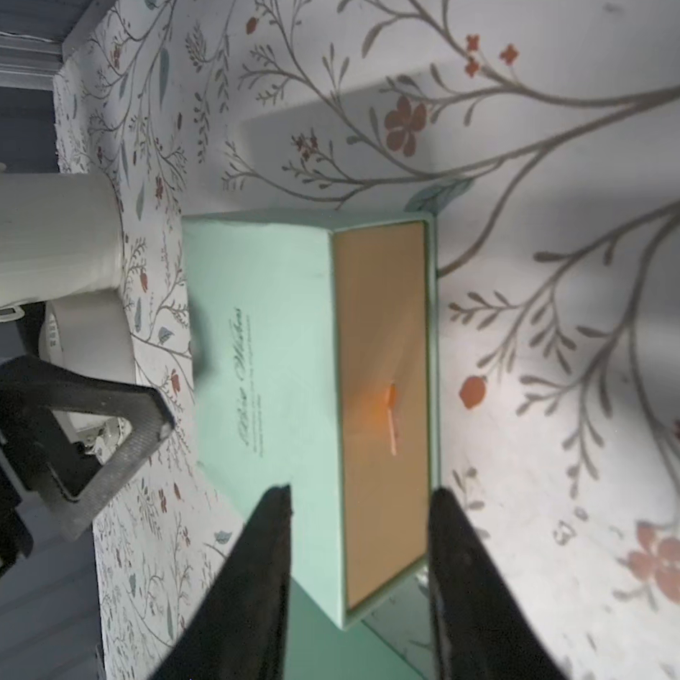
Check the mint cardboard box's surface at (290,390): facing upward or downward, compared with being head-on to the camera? Down.
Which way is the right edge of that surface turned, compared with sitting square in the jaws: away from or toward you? Toward.
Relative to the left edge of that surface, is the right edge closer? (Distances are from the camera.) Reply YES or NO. YES
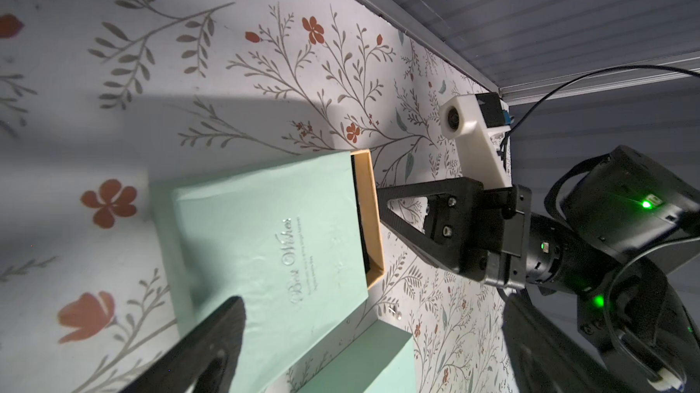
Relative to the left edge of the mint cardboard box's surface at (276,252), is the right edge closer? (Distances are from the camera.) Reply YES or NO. NO
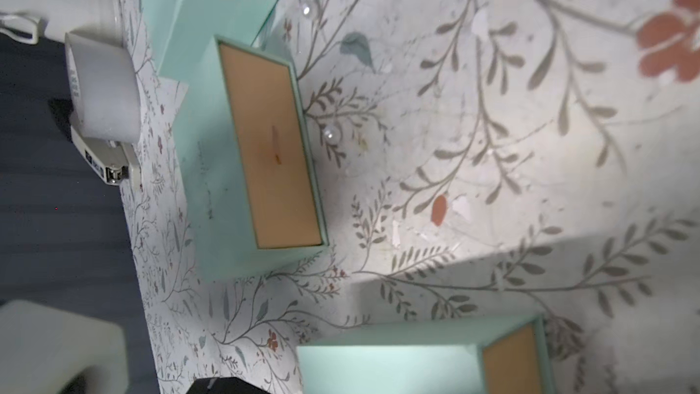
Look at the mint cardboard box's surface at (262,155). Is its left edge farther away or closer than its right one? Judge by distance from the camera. Closer.
